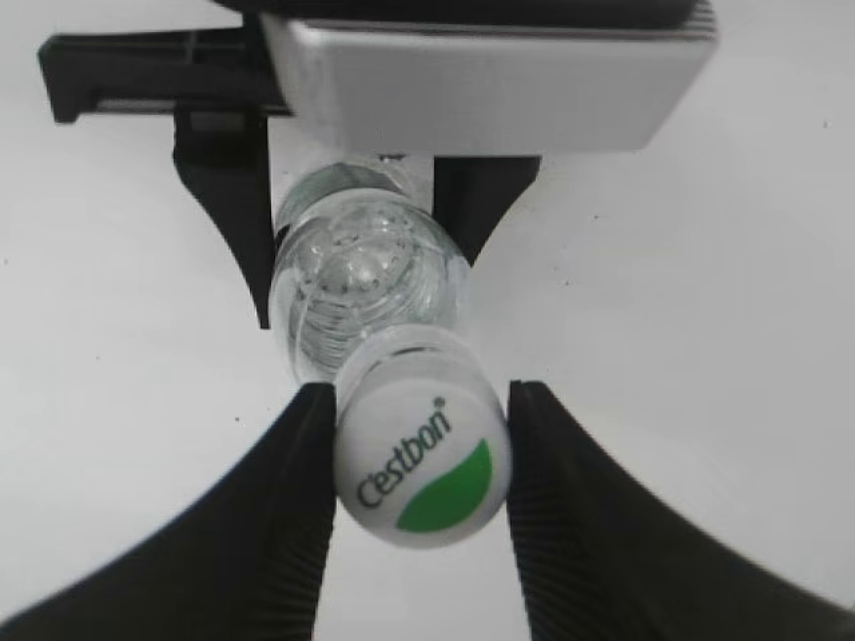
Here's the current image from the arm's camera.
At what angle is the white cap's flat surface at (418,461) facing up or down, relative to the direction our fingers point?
up by 18°
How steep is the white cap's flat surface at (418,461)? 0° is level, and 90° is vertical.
15°
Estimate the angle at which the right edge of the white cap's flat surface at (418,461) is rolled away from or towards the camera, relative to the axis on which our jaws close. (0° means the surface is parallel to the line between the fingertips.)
towards the camera by 2°
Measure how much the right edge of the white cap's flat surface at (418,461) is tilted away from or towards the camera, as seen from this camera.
towards the camera by 1°
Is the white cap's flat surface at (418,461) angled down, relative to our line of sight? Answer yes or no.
yes
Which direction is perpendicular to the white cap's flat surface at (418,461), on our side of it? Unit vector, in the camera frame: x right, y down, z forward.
(0.00, 0.14, -0.99)
